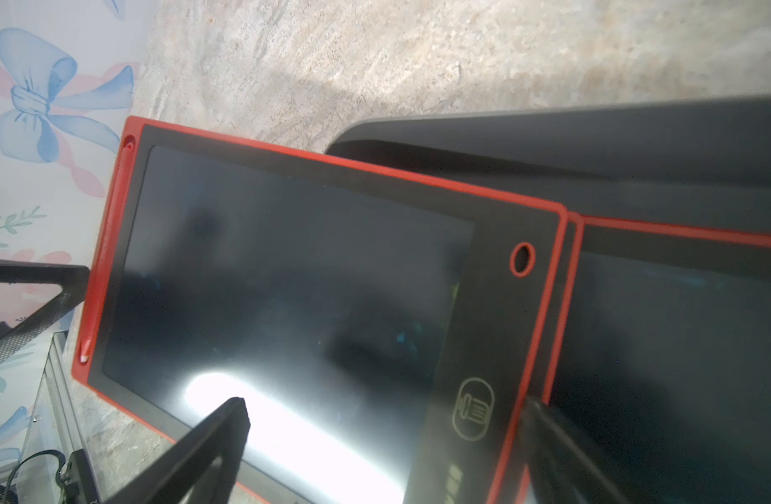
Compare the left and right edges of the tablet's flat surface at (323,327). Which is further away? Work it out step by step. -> Normal (right, down, forward): (-0.32, -0.08, -0.94)
Result: Left.
